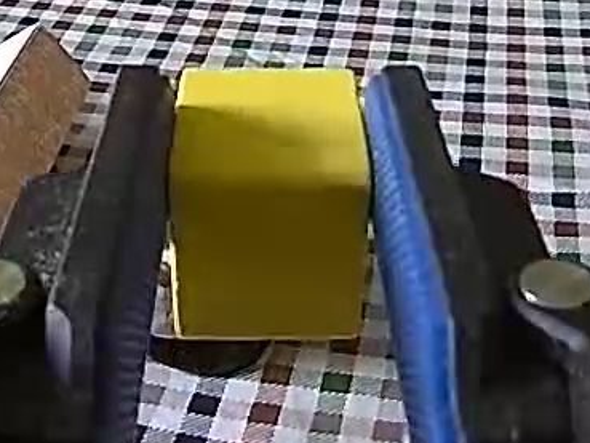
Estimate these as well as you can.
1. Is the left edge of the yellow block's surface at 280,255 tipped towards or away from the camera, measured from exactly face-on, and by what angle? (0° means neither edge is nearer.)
2 degrees away
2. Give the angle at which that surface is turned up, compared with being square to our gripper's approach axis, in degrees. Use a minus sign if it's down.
-11
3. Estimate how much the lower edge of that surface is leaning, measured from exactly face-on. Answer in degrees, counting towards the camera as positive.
-50
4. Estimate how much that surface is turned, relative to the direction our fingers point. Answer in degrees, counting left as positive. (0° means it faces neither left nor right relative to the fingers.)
3
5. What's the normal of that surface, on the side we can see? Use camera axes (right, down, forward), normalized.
(-0.02, 0.74, -0.67)
